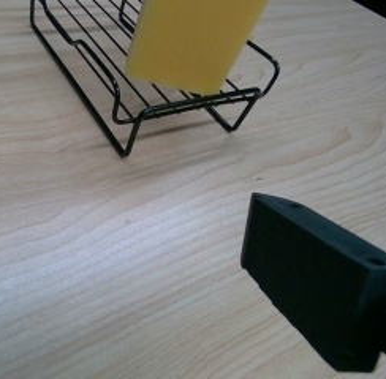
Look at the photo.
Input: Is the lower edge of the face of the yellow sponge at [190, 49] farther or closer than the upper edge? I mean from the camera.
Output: farther
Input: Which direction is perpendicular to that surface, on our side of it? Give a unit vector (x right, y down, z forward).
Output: (0.09, 0.75, -0.66)
